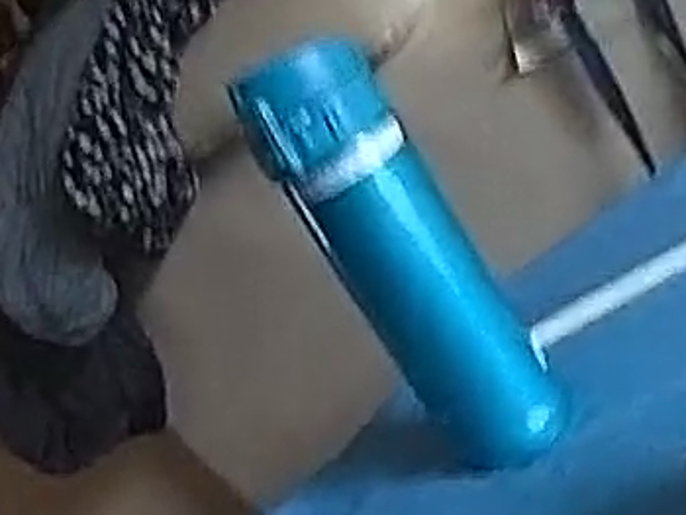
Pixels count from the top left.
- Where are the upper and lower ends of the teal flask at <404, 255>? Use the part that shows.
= <286, 45> and <532, 460>
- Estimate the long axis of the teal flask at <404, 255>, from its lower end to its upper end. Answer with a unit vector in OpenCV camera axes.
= x=-0.52, y=-0.81, z=-0.27
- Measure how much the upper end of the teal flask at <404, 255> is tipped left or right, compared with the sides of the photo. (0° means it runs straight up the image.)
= Left by 31°
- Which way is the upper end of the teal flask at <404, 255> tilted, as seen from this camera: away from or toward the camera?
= Toward
